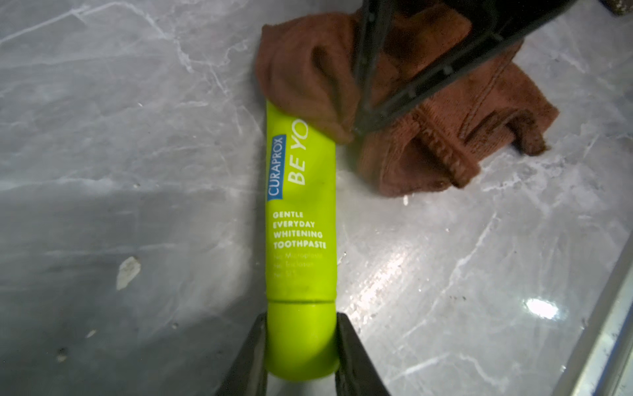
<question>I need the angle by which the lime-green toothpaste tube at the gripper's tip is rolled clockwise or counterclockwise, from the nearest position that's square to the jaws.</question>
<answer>1 deg counterclockwise</answer>
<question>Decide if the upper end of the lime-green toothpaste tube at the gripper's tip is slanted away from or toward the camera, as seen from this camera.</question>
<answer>away</answer>
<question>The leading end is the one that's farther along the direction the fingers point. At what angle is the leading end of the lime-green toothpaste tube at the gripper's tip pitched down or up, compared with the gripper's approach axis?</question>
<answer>48 deg up</answer>
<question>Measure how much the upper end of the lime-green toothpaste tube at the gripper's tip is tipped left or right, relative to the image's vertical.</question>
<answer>1 deg left</answer>
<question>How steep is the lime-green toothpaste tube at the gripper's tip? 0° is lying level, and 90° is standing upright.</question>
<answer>2 deg</answer>
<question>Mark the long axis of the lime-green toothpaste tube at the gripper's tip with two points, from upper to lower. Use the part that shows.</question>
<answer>column 297, row 102 and column 300, row 380</answer>
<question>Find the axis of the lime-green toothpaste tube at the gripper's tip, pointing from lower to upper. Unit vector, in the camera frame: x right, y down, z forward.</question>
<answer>(-0.03, -0.96, 0.26)</answer>
